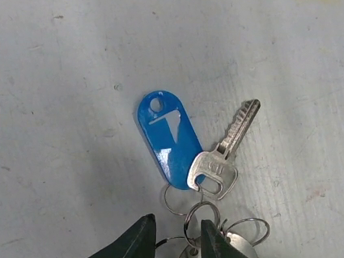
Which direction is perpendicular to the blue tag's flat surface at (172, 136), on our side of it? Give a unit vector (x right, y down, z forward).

(0.07, -0.04, -1.00)

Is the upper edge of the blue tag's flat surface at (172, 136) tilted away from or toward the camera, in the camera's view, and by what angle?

away by 1°

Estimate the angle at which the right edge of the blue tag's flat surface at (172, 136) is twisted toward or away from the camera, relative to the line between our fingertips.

away by 7°

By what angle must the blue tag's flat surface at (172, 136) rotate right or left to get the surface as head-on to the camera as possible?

turn it left by 4°

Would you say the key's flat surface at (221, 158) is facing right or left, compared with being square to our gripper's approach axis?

right

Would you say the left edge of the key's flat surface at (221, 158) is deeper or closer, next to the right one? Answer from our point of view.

closer

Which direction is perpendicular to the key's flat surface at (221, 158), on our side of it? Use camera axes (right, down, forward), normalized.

(0.19, 0.03, -0.98)

